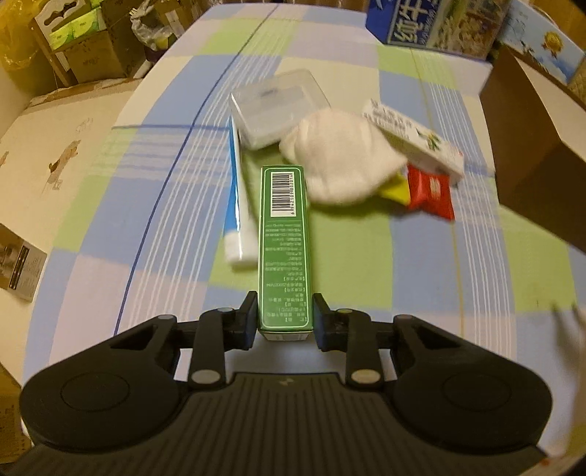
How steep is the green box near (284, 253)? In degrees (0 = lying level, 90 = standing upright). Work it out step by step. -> Ends: upper (281, 165); lower (288, 340)
Axis, lower to upper (right, down, forward): x=-0.05, y=-0.85, z=0.53
Up: x=0.03, y=-0.40, z=-0.92
Result: 9°.
